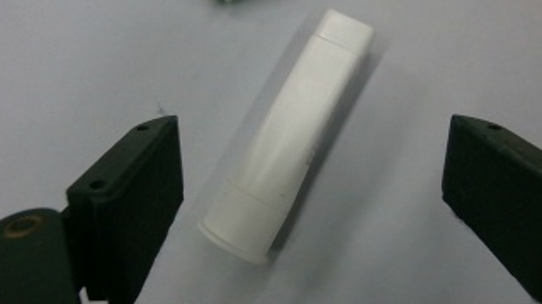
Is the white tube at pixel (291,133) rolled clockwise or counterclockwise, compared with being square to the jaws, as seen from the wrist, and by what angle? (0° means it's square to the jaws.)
30 degrees CW

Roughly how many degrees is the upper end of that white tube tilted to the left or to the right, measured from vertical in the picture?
27 degrees right

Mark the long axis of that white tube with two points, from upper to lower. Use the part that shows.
(351,17) and (230,252)

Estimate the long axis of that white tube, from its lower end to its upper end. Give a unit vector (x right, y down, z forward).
x=0.46, y=-0.89, z=0.05

